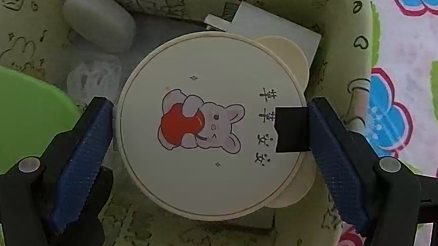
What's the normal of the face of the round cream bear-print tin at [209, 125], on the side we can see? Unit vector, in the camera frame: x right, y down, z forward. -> (0.02, 0.03, -1.00)
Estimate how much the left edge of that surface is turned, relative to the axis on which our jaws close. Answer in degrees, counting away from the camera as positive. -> 1
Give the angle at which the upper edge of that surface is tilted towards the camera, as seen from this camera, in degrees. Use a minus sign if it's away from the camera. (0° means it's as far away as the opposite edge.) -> 2
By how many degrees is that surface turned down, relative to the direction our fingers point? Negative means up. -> -32
